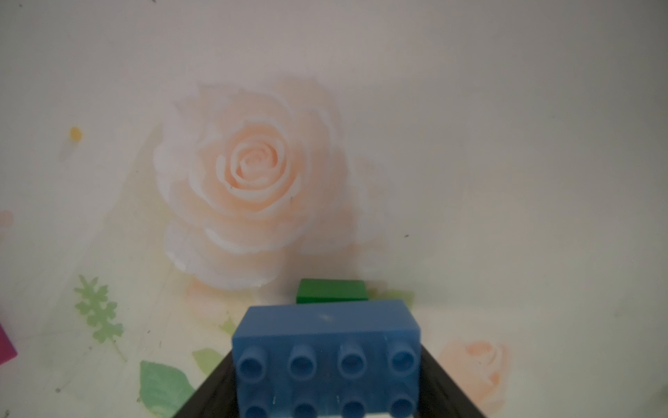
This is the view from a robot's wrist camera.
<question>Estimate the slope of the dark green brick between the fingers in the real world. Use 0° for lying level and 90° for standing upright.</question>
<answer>3°</answer>
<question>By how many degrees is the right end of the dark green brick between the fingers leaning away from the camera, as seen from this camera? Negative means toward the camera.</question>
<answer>3</answer>
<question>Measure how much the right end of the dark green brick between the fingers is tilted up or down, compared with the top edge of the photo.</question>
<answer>down by 1°</answer>
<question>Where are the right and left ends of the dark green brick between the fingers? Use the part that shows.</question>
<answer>x=368, y=291 and x=296, y=290</answer>
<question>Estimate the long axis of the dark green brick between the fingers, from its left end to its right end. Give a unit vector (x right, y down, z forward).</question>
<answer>[1.00, 0.02, 0.05]</answer>
